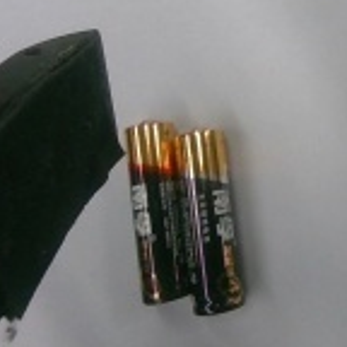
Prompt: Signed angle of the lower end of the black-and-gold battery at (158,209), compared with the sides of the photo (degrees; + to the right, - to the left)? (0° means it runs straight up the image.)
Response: 4

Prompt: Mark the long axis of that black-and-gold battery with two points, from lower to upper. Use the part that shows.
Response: (165,301) and (152,122)

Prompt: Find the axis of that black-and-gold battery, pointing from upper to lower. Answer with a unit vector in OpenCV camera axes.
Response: (0.10, 0.99, -0.05)

